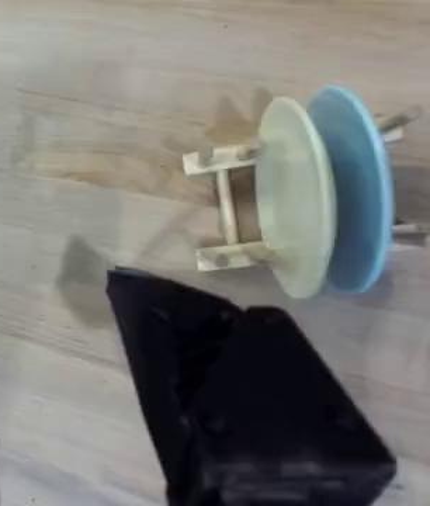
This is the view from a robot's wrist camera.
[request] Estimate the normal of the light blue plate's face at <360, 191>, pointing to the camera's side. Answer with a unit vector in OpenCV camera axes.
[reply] x=-0.98, y=0.11, z=-0.18
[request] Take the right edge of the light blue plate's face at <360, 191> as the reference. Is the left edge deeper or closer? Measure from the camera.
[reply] deeper
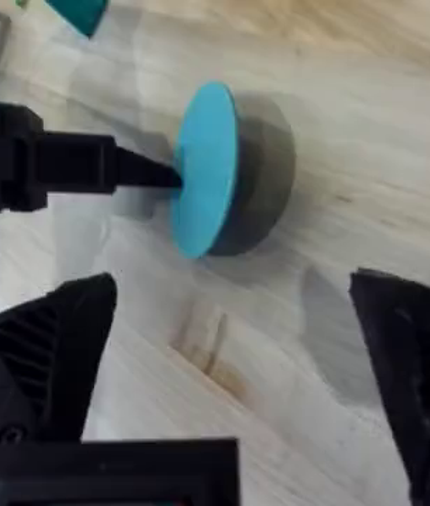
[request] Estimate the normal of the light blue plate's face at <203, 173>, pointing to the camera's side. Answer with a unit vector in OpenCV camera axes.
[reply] x=-0.90, y=-0.09, z=-0.42
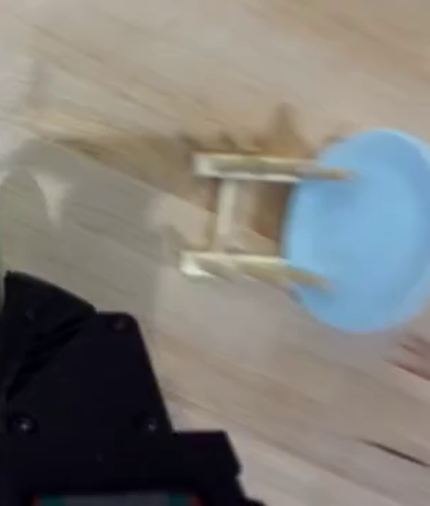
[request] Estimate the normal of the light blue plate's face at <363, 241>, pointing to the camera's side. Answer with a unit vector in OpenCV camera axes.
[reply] x=-0.88, y=-0.13, z=-0.47
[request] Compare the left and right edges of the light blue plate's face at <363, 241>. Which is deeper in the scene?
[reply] the left edge
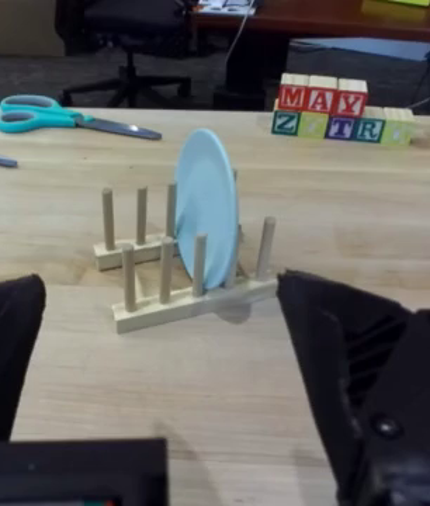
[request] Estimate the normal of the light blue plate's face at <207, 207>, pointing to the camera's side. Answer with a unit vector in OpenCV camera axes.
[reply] x=-0.93, y=0.09, z=-0.36
